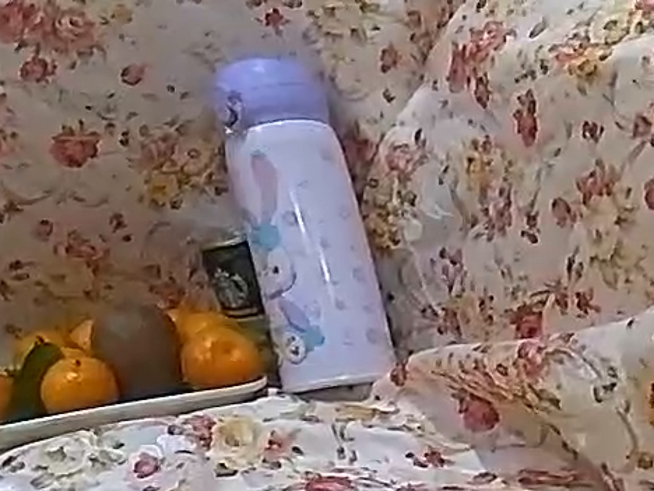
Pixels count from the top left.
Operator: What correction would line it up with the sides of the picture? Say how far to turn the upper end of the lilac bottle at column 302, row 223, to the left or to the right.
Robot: Turn it right by 15°.
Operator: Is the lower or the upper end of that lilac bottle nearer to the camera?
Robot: Lower.
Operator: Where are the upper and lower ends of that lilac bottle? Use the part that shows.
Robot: column 252, row 57 and column 342, row 394
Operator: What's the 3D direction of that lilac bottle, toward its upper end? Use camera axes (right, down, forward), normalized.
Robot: (-0.19, -0.97, 0.17)
